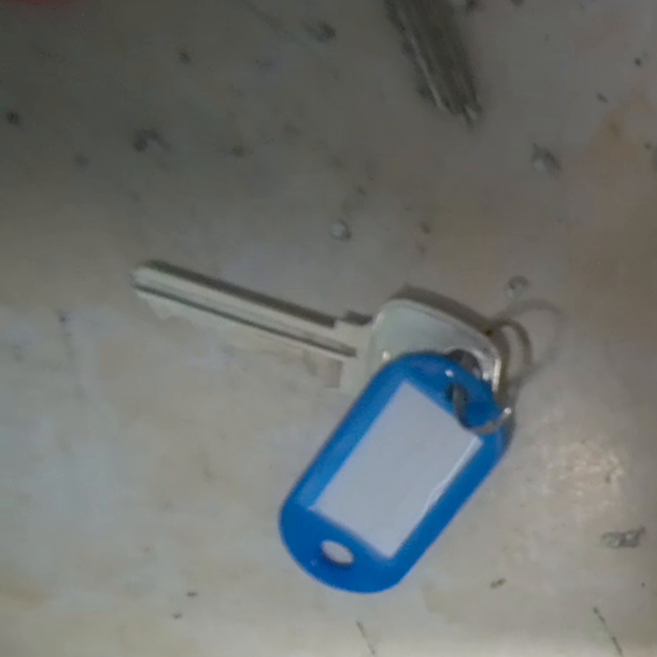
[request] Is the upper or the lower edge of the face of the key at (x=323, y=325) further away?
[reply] Lower.
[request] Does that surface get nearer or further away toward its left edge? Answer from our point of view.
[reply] Further away.
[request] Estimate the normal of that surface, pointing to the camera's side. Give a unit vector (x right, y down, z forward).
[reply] [-0.53, 0.19, -0.83]
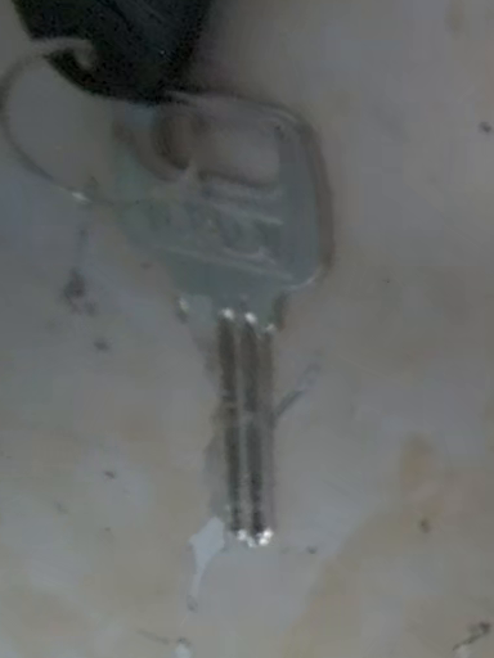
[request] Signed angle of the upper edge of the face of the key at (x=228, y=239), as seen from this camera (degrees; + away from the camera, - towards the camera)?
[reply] -4
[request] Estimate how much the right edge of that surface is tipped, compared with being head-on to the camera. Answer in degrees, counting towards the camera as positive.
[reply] 41
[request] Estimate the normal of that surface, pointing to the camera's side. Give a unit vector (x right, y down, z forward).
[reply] [-0.65, 0.12, -0.75]
